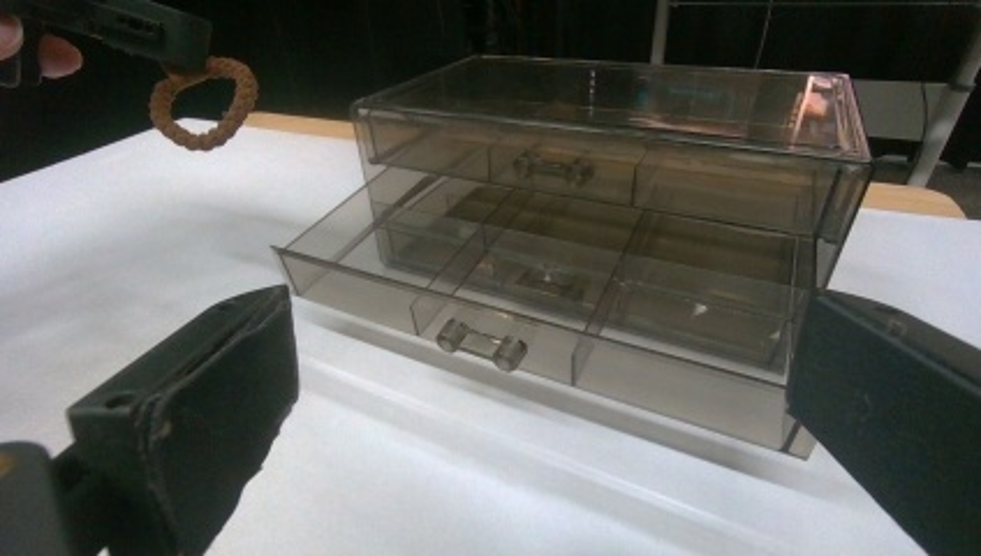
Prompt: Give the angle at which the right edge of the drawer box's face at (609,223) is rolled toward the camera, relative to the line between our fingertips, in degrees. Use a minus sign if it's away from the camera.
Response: 27

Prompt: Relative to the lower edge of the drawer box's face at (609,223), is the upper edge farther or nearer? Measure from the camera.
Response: nearer

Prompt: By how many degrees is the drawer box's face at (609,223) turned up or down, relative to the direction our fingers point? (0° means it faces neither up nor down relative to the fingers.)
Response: 15 degrees down

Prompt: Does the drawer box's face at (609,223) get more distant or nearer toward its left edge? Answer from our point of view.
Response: more distant

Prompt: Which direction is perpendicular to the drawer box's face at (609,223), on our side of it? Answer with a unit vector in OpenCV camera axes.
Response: [-0.45, 0.49, -0.75]

